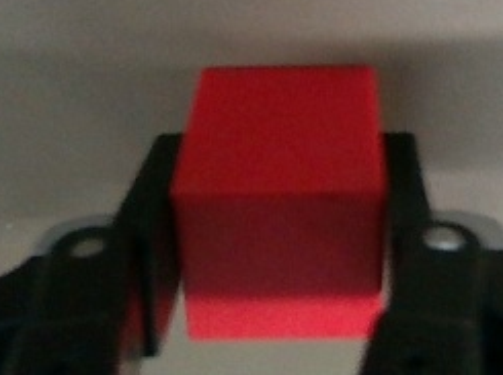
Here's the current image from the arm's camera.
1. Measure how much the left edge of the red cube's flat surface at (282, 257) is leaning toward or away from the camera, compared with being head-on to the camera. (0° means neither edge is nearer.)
3° away from the camera
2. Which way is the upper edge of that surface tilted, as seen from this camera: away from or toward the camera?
Toward the camera
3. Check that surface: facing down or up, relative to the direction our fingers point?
Down
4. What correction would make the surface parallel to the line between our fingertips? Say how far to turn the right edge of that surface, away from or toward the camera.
0°
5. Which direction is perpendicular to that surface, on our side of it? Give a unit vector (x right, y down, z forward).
[-0.08, 0.62, -0.78]
